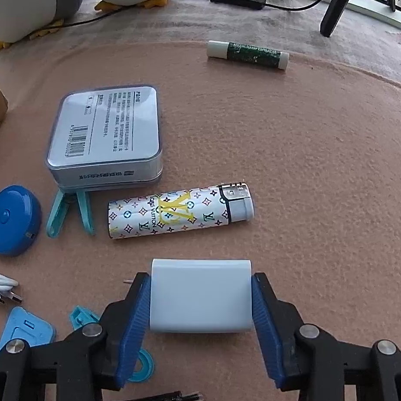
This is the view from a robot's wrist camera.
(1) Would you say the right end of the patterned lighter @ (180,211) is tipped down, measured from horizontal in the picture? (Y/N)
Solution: N
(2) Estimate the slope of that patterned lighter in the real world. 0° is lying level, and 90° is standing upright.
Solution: 0 deg
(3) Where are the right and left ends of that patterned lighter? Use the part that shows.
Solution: (252,200) and (107,222)
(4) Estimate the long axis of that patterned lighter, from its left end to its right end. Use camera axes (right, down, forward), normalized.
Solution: [0.99, -0.15, 0.02]
